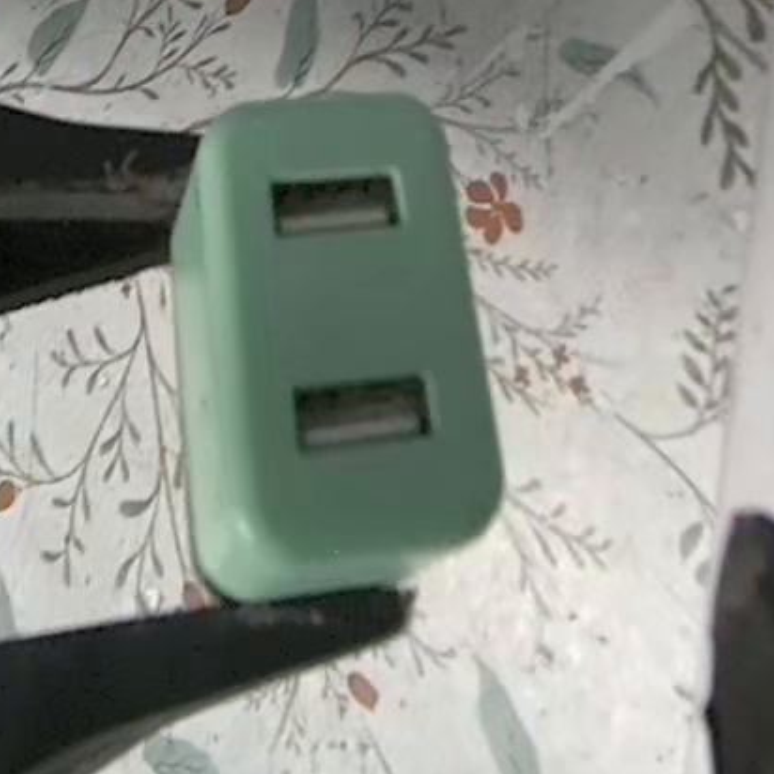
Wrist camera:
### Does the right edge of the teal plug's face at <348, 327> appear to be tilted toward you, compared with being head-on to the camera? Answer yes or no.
no

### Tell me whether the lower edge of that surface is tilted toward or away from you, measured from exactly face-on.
toward

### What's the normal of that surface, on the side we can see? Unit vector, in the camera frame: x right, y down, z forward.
(0.22, -0.17, -0.96)

